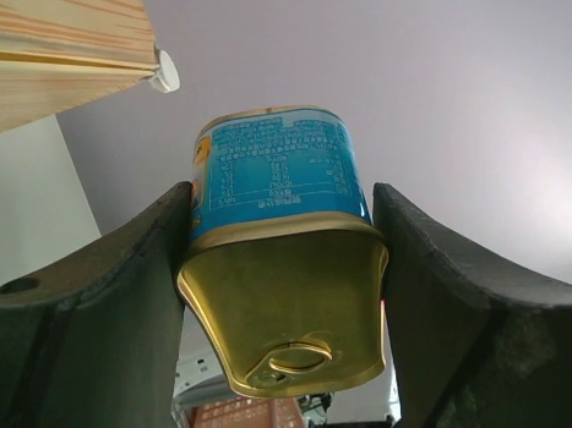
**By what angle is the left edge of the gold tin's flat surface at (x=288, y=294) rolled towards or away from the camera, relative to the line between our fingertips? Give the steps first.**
Normal (right, down, forward): x=0.07, y=0.76, z=-0.65
Line between the fingertips: x=1.00, y=-0.01, z=-0.01
Result: Towards by 4°.

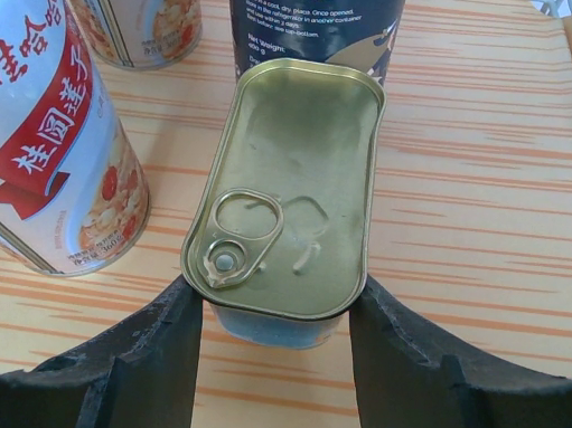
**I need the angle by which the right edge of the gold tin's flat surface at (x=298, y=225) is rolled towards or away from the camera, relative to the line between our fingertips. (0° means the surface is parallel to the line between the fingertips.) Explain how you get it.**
Normal (right, down, forward): x=0.00, y=-0.49, z=-0.87
Line between the fingertips: x=1.00, y=0.00, z=0.02
Result: Towards by 1°.

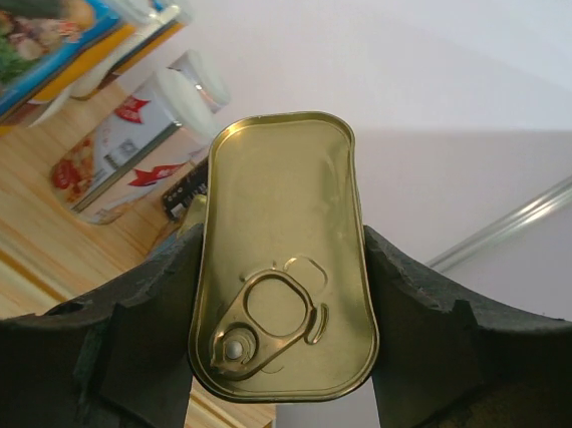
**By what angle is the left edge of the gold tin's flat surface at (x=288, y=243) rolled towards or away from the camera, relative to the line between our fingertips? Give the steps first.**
Normal (right, down, forward): x=-0.11, y=-0.48, z=-0.87
Line between the fingertips: x=1.00, y=0.00, z=0.01
Result: Away by 7°.

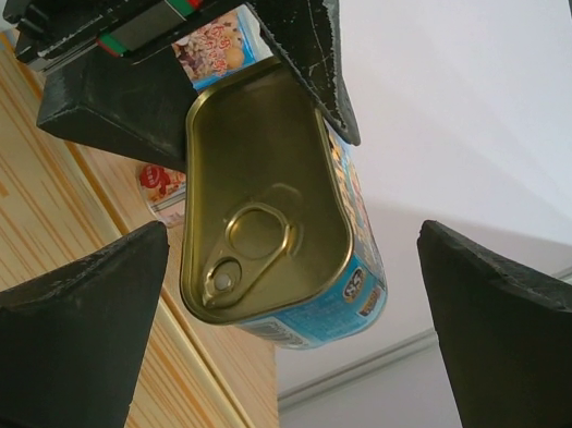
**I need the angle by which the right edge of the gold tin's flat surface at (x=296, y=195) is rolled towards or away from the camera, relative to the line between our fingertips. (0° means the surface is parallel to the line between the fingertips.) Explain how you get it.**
Normal (right, down, forward): x=-0.40, y=-0.43, z=-0.81
Line between the fingertips: x=1.00, y=0.00, z=-0.02
Result: Towards by 23°.

